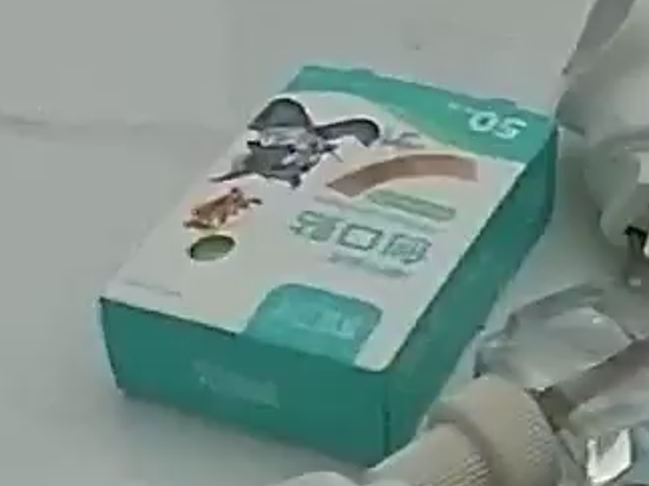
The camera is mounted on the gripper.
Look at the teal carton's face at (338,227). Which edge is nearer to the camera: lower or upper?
Lower
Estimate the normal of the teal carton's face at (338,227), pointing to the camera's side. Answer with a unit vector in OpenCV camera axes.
[-0.07, -0.77, -0.63]
